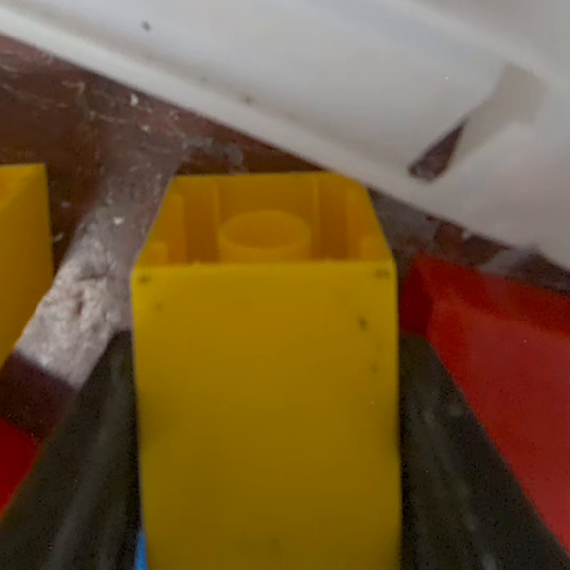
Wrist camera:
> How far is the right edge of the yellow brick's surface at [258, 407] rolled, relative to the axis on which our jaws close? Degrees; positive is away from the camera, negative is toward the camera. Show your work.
Normal (right, down, forward): [0.03, 0.43, -0.90]
Line between the fingertips: [1.00, -0.01, 0.04]
Result: -1
